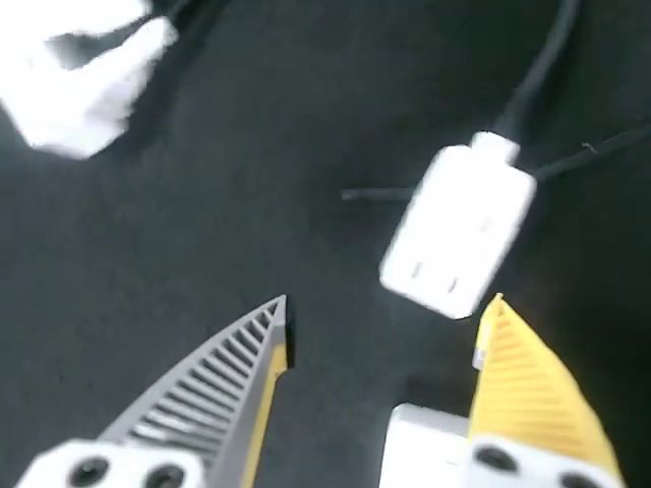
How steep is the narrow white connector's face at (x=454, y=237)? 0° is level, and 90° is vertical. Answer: 2 deg
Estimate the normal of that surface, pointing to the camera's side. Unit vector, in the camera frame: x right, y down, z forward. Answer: (-0.19, 0.04, -0.98)
